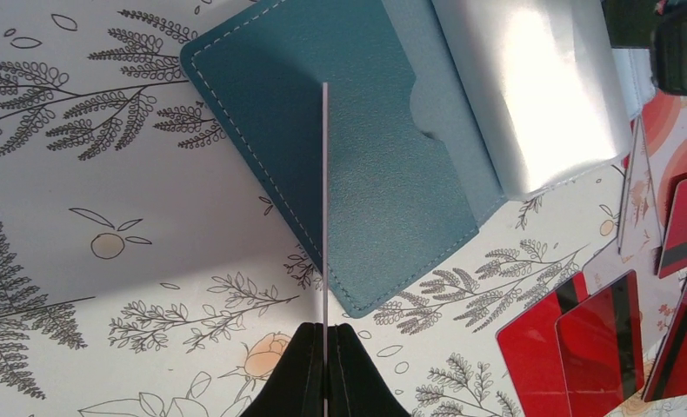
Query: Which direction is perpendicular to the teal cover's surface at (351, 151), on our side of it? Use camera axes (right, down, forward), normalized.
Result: x=0.36, y=0.24, z=-0.90
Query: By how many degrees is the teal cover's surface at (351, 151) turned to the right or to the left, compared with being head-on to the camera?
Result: 23 deg right
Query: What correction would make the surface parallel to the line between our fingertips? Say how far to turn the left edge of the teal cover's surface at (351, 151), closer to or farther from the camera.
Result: turn it 19 deg farther from the camera
